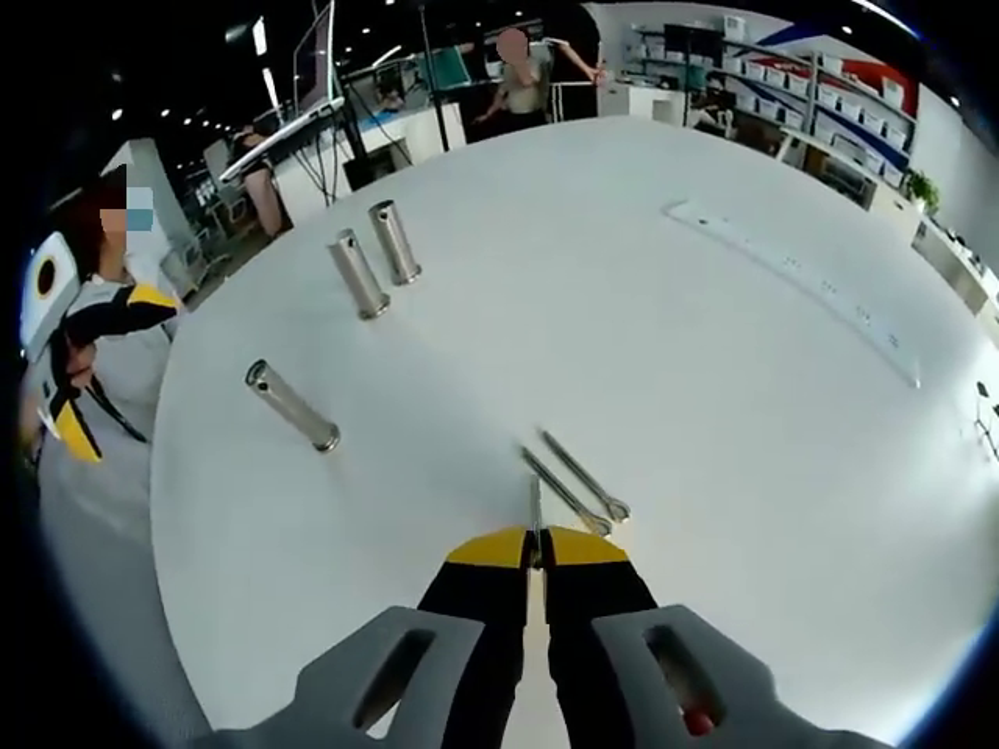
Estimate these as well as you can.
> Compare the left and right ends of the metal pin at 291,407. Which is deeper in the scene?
right
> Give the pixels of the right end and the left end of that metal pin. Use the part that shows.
336,445 and 250,367
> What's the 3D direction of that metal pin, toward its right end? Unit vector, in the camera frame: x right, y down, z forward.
(0.16, 0.58, 0.80)
